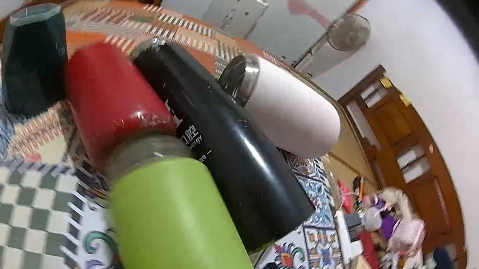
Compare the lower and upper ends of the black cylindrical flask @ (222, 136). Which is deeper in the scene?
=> upper
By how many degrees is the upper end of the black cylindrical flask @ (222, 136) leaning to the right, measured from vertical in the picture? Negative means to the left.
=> -34
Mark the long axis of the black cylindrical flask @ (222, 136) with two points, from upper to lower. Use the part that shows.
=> (151, 43) and (283, 237)
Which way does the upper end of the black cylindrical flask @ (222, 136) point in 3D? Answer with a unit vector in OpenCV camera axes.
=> (-0.53, -0.78, 0.33)
